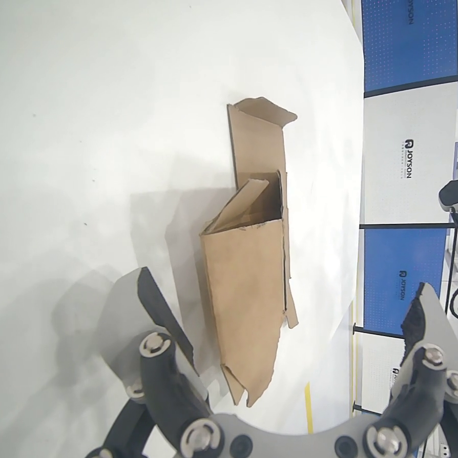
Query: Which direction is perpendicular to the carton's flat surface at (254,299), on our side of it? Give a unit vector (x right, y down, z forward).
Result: x=0.74, y=0.05, z=-0.67
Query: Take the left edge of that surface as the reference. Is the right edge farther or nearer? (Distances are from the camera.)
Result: Farther
